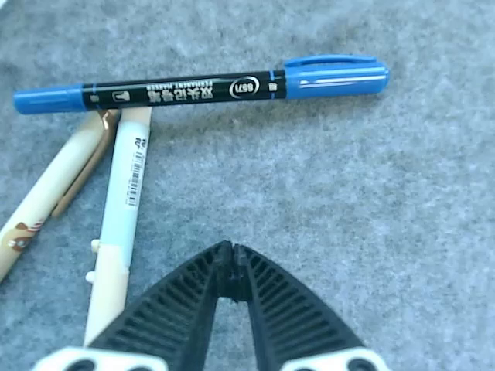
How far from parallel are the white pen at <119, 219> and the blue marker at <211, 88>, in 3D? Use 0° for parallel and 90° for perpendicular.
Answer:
77°
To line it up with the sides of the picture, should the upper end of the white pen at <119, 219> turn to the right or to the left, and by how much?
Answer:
Turn it 10° left
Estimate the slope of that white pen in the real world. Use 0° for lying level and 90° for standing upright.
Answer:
0°
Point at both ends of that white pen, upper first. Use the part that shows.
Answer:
<139, 105> and <98, 345>
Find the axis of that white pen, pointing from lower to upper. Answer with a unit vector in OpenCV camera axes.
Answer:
[0.12, -0.98, 0.14]
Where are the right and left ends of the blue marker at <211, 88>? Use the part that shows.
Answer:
<388, 72> and <15, 105>
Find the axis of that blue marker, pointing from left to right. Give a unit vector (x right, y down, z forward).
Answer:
[0.99, -0.10, 0.02]
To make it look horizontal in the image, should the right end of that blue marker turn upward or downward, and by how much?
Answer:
Turn it 5° down
